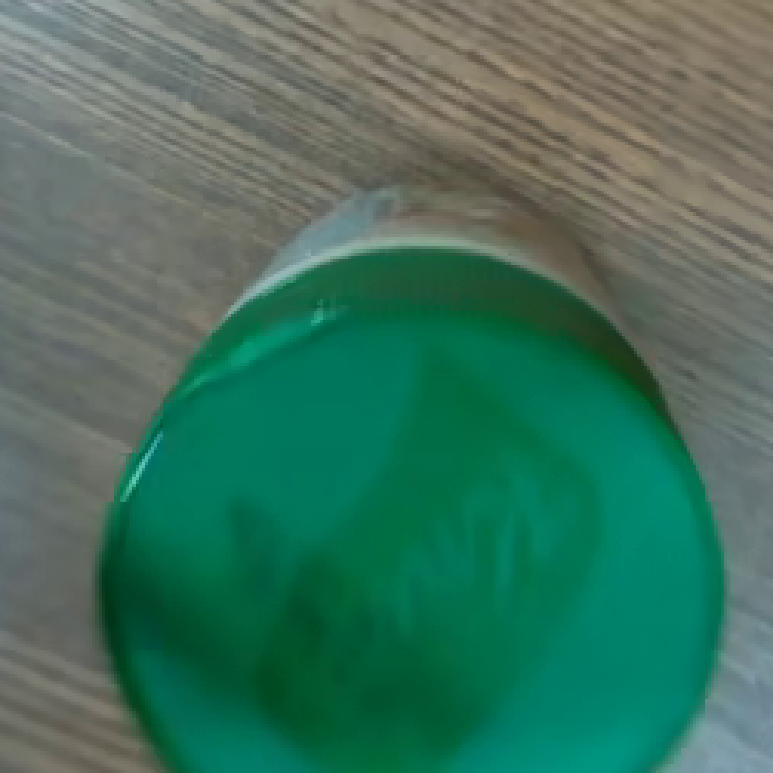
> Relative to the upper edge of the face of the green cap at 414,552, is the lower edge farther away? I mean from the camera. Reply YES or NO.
YES
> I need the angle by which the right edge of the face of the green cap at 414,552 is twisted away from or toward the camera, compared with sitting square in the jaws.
0 deg
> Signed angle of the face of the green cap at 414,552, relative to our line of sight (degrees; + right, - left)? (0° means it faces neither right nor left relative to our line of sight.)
-3
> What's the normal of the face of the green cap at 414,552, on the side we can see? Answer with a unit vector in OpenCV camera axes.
(-0.07, 0.31, -0.95)
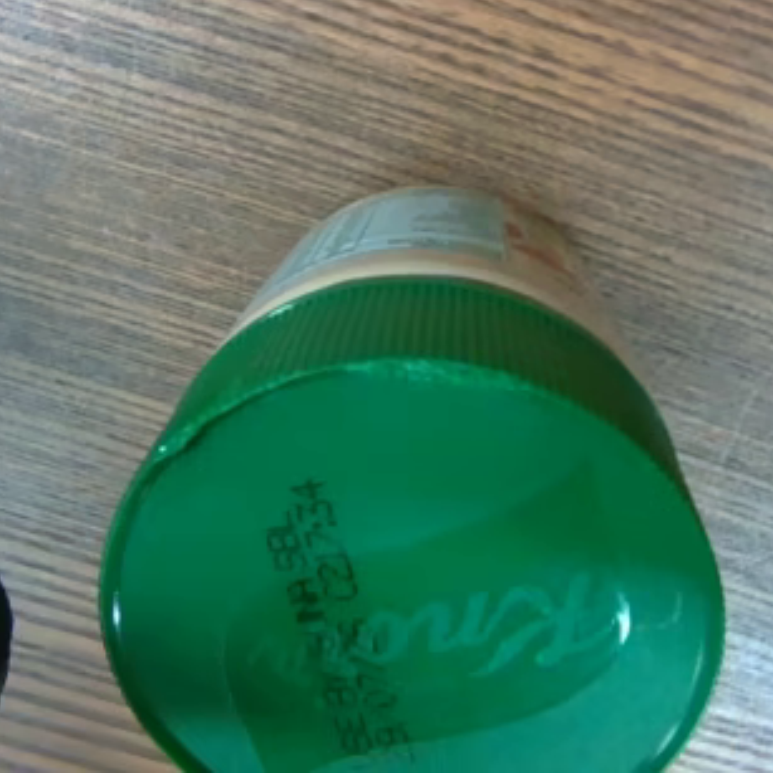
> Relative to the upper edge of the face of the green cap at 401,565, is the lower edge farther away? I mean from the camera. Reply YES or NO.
YES
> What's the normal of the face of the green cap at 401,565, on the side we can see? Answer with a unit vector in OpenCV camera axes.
(-0.07, 0.36, -0.93)
